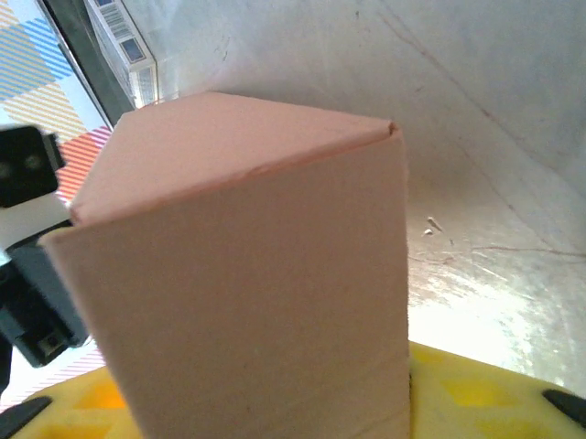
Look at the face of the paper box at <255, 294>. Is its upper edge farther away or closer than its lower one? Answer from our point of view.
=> closer
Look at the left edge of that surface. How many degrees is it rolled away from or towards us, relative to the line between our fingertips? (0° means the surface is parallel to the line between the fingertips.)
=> towards us by 20 degrees
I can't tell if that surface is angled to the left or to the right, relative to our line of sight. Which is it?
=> to the right
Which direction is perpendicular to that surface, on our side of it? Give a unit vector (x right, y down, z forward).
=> (0.35, 0.31, -0.89)
